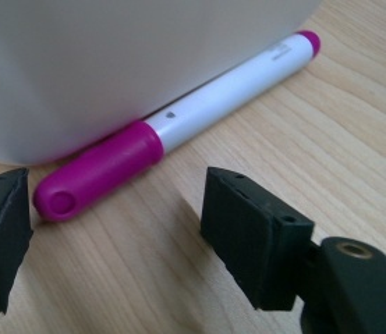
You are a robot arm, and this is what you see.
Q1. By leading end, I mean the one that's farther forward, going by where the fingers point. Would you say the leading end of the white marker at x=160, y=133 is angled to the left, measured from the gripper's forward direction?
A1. no

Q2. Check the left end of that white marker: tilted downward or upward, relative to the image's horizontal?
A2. downward

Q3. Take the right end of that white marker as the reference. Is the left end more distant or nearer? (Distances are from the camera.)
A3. nearer

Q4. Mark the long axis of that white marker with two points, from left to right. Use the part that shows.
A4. x=36, y=208 and x=319, y=39

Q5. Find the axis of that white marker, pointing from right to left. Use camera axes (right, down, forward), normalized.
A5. x=-0.72, y=0.49, z=-0.49

